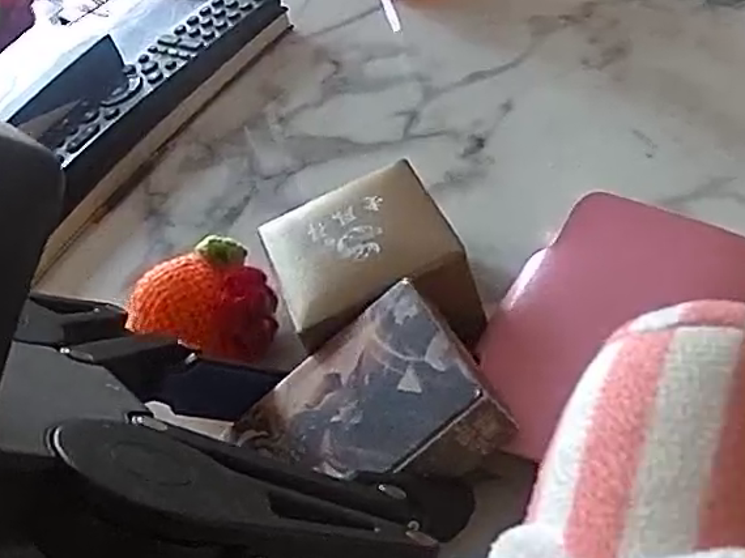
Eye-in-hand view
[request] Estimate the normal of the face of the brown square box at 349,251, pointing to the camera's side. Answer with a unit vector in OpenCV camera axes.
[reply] (-0.31, -0.65, -0.69)
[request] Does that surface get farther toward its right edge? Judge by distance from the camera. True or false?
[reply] false
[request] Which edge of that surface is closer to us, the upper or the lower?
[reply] lower
